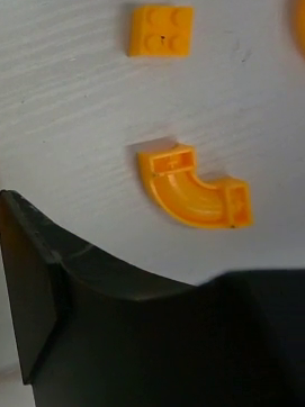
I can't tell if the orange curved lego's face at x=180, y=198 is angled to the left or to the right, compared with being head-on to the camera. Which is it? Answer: right
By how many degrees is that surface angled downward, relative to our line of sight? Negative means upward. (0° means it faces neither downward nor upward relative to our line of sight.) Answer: 17
